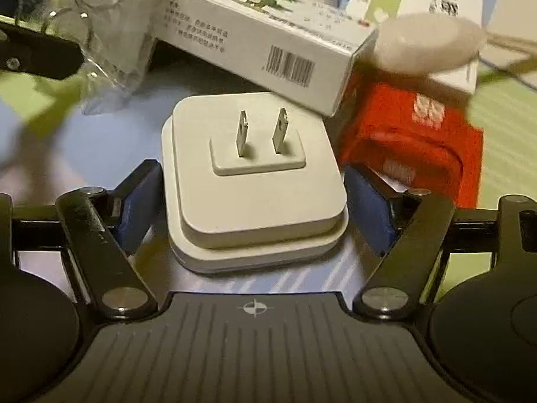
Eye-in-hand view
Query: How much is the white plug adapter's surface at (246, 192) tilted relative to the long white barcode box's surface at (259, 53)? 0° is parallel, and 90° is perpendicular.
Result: 67°
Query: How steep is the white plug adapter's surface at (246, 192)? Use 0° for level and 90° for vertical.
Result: 2°
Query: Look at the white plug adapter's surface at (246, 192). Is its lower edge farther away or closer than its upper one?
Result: closer
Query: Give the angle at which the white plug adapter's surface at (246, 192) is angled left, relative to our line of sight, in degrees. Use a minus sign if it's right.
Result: -4
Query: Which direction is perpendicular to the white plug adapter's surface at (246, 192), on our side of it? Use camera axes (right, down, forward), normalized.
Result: x=0.10, y=-0.42, z=-0.90
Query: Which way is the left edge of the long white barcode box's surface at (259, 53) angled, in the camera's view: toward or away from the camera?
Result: away
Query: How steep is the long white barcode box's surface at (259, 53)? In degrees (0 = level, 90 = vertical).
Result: 65°
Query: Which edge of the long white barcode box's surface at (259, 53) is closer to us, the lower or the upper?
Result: upper
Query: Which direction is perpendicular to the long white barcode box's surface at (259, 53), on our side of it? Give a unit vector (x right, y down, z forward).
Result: x=-0.40, y=0.54, z=-0.74
